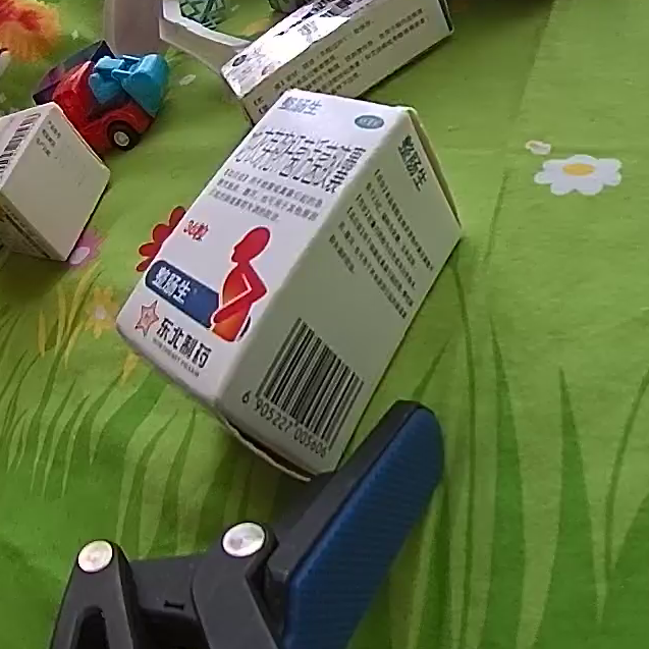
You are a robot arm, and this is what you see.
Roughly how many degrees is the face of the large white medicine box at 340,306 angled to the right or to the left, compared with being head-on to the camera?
right by 47 degrees
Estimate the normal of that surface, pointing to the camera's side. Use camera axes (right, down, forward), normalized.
x=0.69, y=0.27, z=-0.67
